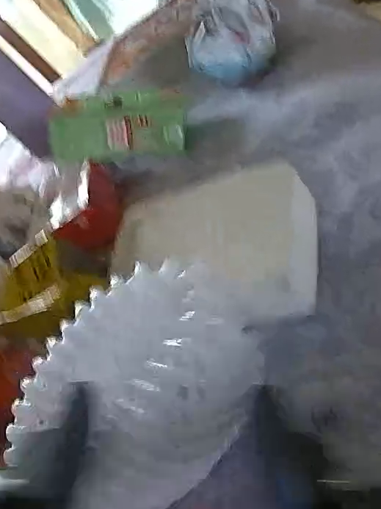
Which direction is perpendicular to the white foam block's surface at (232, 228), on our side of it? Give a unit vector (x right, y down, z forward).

(-0.61, -0.55, -0.57)

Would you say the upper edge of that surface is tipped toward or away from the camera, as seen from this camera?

Away

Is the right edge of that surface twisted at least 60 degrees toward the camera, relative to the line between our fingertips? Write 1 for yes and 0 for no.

0

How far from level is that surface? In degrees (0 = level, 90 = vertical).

2 degrees

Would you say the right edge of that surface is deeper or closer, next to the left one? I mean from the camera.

Closer

